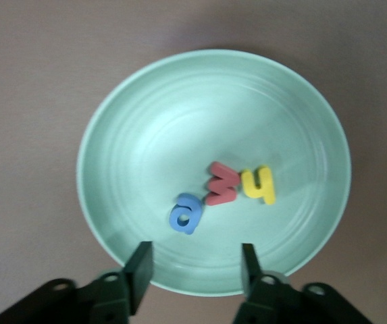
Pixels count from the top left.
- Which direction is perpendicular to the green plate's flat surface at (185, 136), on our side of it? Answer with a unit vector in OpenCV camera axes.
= (-0.06, 0.36, -0.93)
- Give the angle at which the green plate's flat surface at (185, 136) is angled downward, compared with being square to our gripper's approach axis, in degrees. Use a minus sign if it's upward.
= 17
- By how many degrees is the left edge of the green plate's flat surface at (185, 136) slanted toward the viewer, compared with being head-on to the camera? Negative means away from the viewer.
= -5
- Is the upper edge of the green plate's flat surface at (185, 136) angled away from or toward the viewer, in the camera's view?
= Toward.
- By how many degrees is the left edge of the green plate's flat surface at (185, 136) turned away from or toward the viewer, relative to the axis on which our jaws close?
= Toward by 1°.
